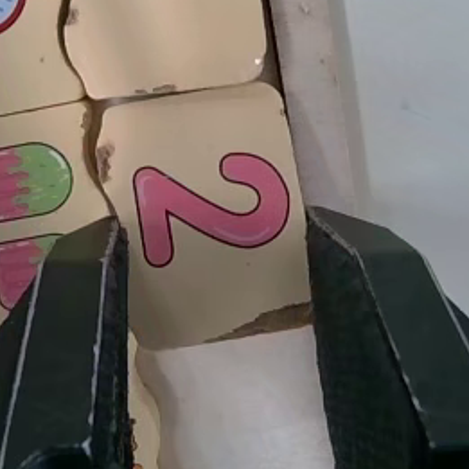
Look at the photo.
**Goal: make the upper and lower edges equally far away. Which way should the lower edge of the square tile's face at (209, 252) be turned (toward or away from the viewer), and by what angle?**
turn it toward the viewer by 15°

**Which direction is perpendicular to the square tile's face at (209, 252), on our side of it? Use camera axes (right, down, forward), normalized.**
x=0.07, y=0.23, z=-0.97

